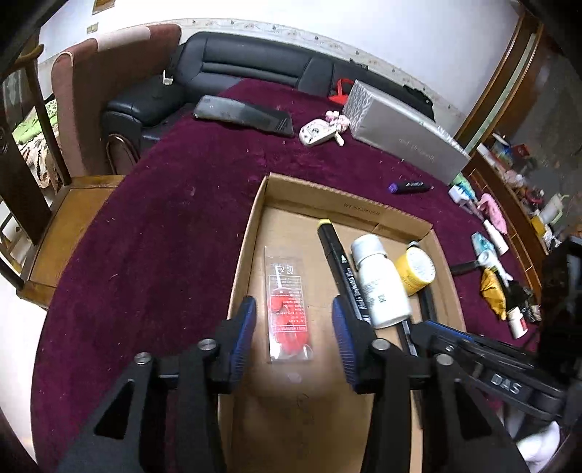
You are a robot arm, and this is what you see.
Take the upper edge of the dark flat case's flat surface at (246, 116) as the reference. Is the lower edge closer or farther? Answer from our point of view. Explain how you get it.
Normal (right, down, forward): x=0.37, y=-0.49, z=-0.79
Result: closer
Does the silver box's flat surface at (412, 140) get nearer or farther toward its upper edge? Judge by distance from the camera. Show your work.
Normal (right, down, forward): x=-0.08, y=0.78, z=-0.62
Result: nearer
